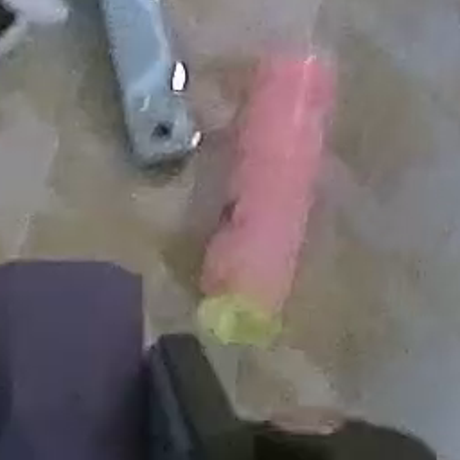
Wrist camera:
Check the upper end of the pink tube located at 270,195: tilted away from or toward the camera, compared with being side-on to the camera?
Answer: Away from the camera.
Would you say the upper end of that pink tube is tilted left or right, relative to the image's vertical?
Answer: Right.
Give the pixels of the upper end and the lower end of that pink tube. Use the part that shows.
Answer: 302,46 and 235,344
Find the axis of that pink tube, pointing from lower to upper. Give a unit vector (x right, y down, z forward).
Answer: [0.20, -0.84, 0.51]
